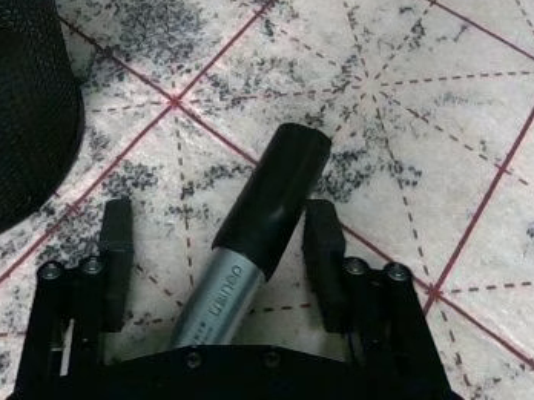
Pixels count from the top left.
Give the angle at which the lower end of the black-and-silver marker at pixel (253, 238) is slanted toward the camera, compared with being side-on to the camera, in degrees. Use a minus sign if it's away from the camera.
18
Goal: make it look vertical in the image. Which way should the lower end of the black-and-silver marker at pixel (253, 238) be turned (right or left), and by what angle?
turn it right by 27 deg
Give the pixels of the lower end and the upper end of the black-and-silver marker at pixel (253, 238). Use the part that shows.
(190, 359) and (310, 127)
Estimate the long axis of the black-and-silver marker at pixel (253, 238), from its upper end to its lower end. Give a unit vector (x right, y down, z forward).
(-0.45, 0.82, -0.36)
